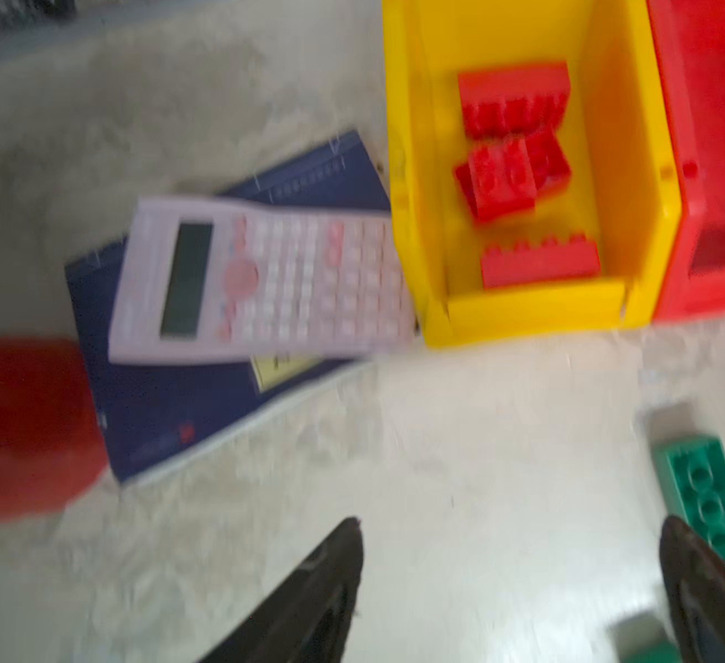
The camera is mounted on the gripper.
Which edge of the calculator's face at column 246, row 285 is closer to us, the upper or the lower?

Lower.

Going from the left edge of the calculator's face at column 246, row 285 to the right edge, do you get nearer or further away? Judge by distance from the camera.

Nearer.

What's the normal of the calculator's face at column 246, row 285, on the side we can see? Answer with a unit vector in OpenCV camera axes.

x=-0.31, y=-0.14, z=-0.94

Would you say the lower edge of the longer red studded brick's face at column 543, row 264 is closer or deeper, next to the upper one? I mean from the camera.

Closer.

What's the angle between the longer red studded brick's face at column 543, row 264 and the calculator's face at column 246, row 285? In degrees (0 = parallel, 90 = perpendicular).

3°.

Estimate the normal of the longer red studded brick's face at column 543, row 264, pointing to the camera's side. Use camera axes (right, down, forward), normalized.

x=-0.34, y=-0.17, z=-0.92

